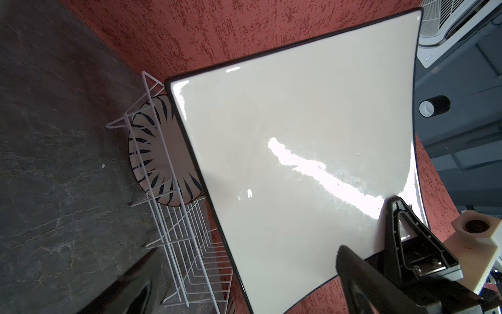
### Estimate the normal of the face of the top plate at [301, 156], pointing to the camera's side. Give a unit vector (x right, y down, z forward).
x=0.31, y=0.18, z=-0.93

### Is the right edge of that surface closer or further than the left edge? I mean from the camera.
Further.

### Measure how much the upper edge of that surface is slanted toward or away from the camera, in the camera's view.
Toward by 13°.

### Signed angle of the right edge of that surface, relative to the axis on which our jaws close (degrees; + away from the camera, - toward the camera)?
17

